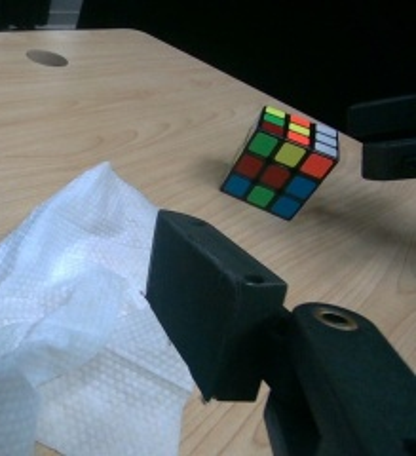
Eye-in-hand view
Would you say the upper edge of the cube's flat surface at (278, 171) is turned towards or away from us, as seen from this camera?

towards

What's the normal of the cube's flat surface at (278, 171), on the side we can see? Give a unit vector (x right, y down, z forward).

x=-0.15, y=0.52, z=-0.84

